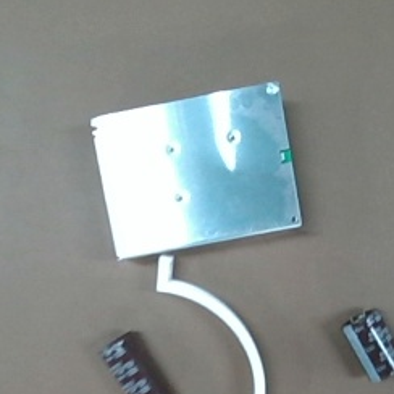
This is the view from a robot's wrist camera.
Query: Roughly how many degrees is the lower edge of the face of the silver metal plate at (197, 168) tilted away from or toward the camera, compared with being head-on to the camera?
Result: 8° toward
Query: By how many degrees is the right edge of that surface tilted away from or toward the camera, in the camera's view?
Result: 3° toward
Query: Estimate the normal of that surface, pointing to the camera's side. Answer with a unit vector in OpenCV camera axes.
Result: x=-0.05, y=-0.09, z=-0.99
